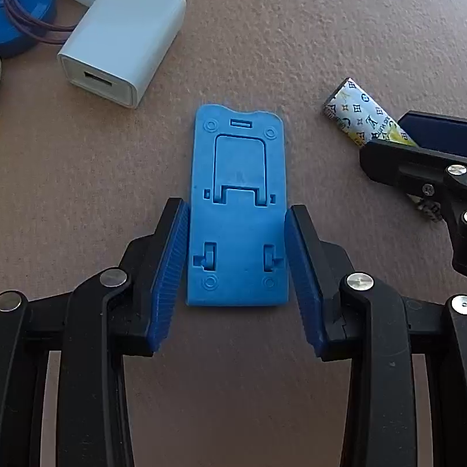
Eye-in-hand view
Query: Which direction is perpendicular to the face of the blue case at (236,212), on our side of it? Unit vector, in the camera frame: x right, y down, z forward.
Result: (0.15, -0.15, -0.98)
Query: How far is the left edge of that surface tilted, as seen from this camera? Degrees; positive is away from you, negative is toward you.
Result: -9
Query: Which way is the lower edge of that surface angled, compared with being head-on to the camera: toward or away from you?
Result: Toward me
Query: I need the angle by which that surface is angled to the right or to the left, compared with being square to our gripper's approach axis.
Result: To the right by 12 degrees
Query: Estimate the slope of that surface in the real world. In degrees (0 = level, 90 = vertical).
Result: 5 degrees
